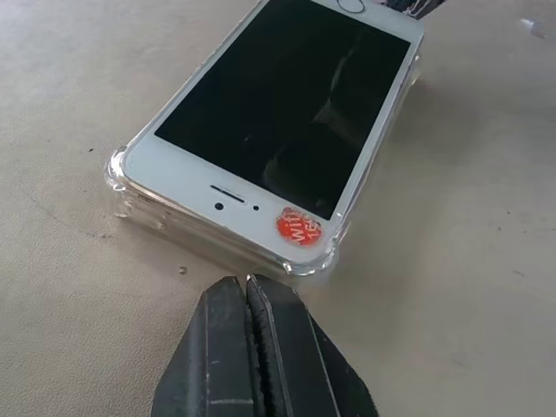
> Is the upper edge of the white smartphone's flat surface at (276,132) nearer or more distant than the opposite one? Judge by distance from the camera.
More distant
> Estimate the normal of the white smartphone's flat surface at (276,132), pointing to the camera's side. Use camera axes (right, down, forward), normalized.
x=0.25, y=-0.55, z=-0.80
